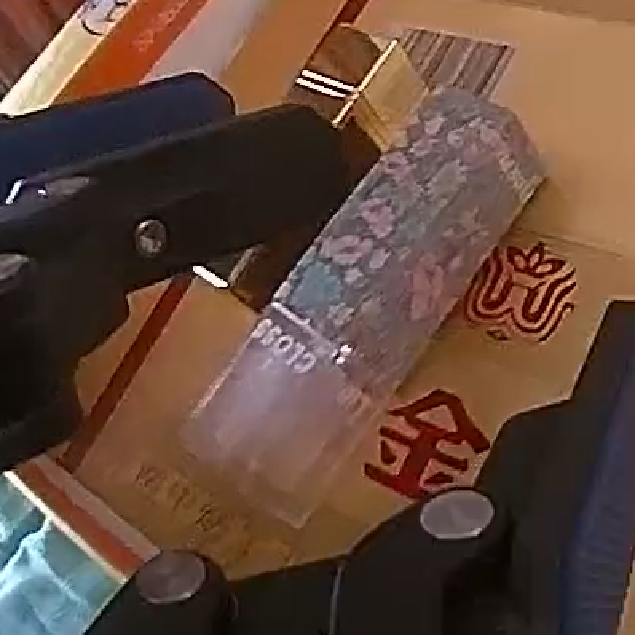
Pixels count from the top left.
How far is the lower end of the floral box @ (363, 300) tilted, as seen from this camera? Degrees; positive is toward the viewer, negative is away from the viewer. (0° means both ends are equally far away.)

4

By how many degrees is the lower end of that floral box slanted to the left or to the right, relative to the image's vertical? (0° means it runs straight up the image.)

35 degrees left

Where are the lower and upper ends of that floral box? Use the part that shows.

(231, 495) and (506, 109)

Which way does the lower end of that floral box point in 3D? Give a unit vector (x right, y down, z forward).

(-0.60, 0.80, -0.03)

